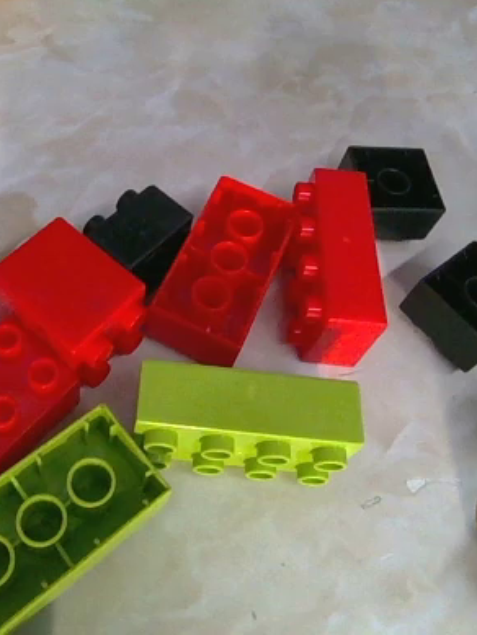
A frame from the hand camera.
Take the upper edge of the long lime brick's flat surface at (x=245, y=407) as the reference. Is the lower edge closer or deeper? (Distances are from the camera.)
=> closer
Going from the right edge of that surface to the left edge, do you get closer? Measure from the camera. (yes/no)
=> yes
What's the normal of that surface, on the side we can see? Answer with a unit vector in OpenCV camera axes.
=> x=0.21, y=-0.46, z=-0.86
